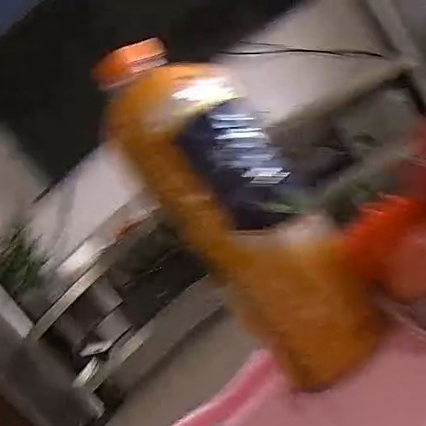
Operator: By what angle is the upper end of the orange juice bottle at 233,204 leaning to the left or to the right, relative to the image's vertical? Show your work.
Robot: Ends: upper 119,47; lower 353,368
Result: 36° left
